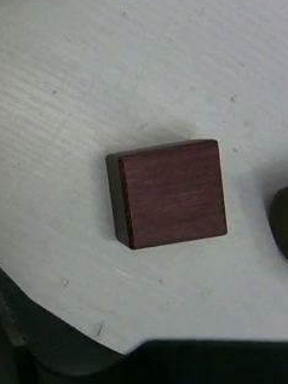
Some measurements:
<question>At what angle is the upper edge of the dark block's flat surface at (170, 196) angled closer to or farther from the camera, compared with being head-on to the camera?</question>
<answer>4 degrees closer to the camera</answer>
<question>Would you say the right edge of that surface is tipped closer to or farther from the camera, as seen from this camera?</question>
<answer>farther from the camera</answer>
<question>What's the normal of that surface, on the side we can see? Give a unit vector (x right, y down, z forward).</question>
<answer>[0.37, 0.06, -0.93]</answer>
